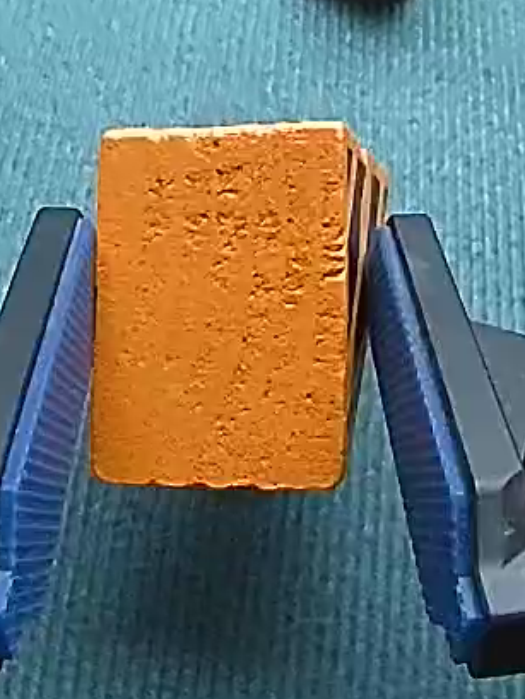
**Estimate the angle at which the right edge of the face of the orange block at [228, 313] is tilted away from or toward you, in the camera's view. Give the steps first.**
Normal (right, down, forward): x=-0.16, y=0.12, z=-0.98
Result: 11 degrees toward

